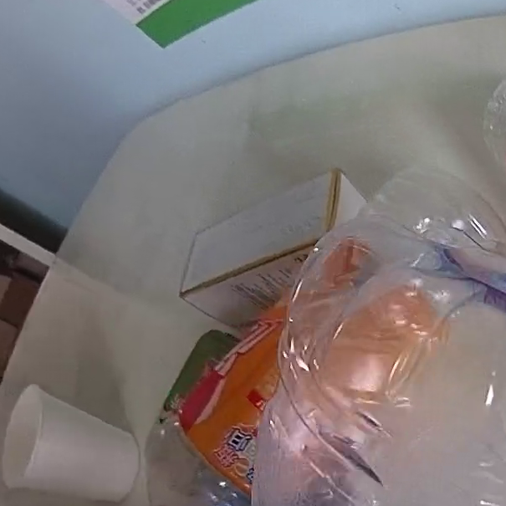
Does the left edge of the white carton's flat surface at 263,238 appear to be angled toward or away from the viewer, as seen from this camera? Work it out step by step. Normal (right, down, forward): (-0.68, -0.49, -0.55)
Result: Away
